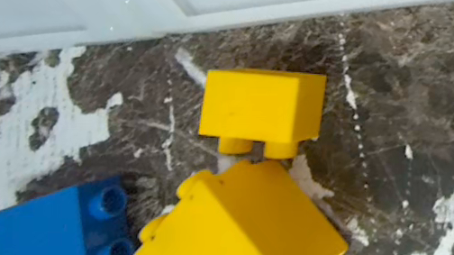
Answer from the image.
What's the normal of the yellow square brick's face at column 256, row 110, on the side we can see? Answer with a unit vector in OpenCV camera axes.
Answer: x=-0.63, y=0.09, z=-0.77
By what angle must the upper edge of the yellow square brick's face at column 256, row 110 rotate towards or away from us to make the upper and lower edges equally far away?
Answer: Turn it 5 degrees away from us
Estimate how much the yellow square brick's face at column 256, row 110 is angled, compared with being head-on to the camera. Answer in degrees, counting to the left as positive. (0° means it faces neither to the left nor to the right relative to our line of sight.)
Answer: 37
